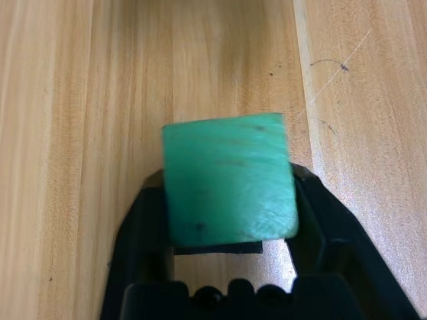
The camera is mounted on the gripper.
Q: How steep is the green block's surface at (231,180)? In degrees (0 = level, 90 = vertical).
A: 1°
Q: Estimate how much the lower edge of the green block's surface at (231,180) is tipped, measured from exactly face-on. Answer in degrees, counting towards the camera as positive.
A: 9
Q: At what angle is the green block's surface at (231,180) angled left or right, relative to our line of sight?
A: 3° right
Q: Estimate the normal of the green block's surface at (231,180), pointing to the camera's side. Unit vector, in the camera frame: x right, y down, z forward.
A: (-0.01, -0.22, -0.98)
